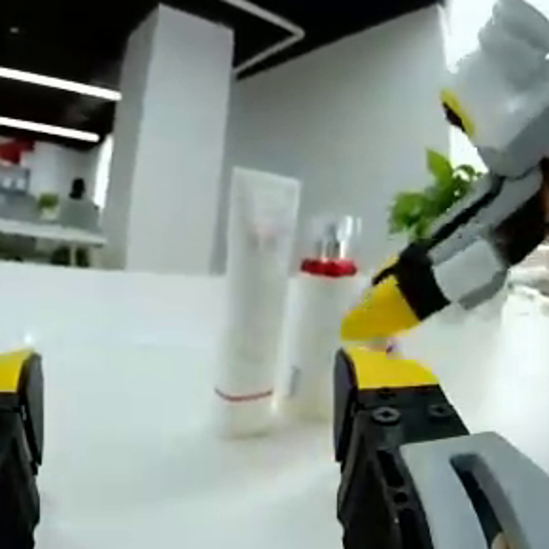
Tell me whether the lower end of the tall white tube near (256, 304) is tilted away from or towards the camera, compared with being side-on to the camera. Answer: Away
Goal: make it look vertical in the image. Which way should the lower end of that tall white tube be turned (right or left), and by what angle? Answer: Turn it right by 4 degrees
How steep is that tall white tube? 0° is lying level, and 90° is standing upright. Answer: 87 degrees
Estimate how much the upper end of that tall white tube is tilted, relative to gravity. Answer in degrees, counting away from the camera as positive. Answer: 1
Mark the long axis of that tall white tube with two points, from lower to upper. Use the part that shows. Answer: (242, 437) and (262, 169)
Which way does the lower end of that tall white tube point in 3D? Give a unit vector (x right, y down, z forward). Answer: x=-0.05, y=0.99, z=0.09
